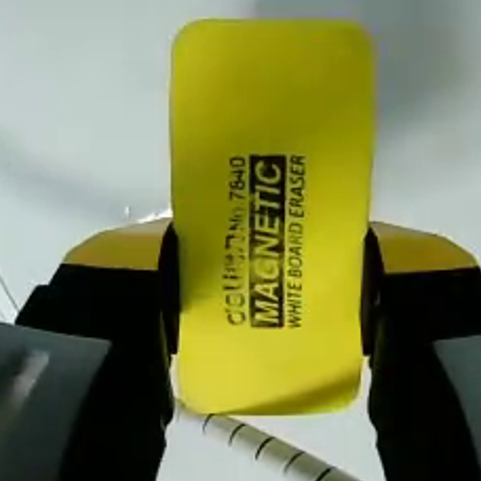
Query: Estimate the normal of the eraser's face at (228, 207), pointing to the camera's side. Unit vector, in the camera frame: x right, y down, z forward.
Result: [-0.05, 0.26, -0.97]
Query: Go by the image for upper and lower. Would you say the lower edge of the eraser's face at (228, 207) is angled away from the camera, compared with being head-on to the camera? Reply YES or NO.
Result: YES
